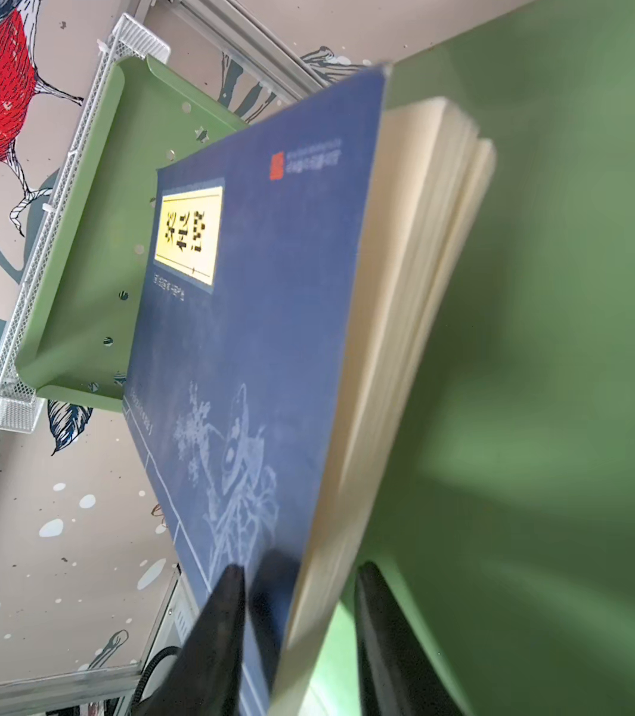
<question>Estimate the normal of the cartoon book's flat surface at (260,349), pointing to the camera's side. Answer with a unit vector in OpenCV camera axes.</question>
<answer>x=-0.83, y=-0.09, z=-0.55</answer>
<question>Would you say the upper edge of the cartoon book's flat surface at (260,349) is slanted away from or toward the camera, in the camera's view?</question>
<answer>Away.</answer>
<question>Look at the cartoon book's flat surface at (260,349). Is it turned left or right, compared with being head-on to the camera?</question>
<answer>Left.</answer>
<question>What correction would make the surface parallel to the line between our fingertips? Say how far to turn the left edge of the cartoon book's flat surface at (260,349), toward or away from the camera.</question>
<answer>Turn it 59° toward the camera.</answer>
